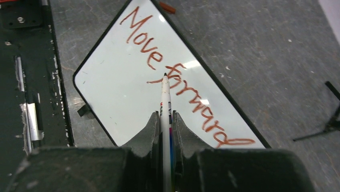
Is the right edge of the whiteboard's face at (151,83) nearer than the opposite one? Yes.
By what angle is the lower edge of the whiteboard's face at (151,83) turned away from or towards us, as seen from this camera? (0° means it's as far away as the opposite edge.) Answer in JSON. {"direction": "away", "degrees": 8}
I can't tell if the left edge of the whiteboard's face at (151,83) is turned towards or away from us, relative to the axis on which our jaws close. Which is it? Away.
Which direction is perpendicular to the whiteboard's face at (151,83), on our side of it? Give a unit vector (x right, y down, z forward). x=-0.40, y=0.18, z=-0.90
